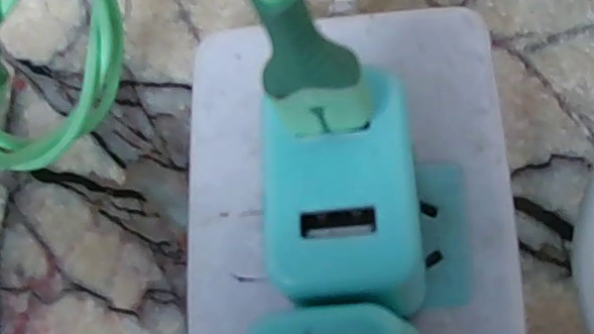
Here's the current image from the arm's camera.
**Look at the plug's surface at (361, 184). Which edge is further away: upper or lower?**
upper

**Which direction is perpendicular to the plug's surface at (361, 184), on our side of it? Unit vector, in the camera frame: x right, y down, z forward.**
x=-0.19, y=-0.29, z=-0.94

